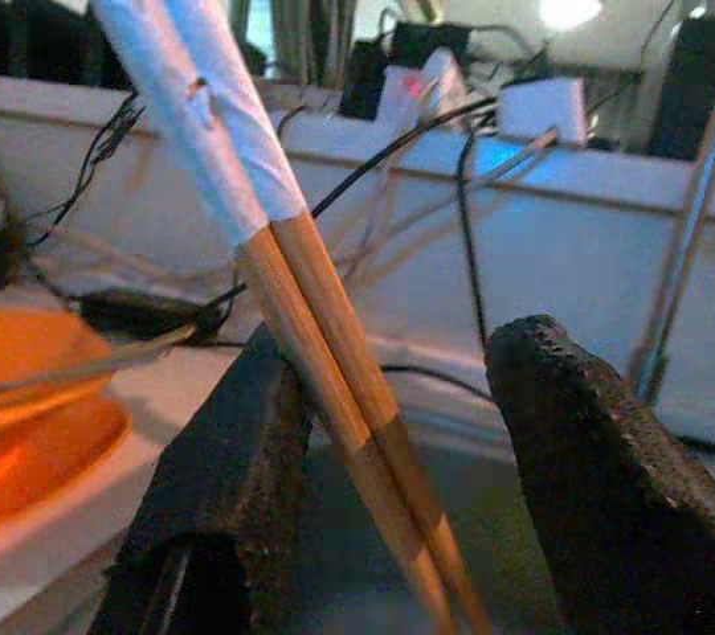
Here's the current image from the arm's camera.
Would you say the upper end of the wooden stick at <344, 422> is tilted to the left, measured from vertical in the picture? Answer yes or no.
yes
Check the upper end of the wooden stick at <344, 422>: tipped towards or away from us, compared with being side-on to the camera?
towards
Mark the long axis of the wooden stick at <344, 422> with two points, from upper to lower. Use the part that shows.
<249, 235> and <453, 634>
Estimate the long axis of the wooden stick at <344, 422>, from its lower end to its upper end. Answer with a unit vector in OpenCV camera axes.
x=-0.40, y=-0.86, z=-0.33
